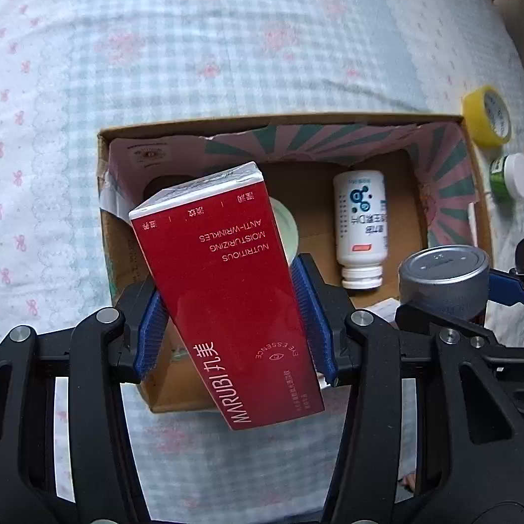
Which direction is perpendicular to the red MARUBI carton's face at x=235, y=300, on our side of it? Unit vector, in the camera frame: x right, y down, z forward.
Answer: x=0.07, y=0.39, z=-0.92
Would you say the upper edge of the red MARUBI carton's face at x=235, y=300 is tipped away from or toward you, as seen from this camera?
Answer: Toward
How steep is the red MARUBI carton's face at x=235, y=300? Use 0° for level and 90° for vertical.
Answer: 21 deg
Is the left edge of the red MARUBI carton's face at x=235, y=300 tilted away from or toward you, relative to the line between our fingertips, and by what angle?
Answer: 1 deg away
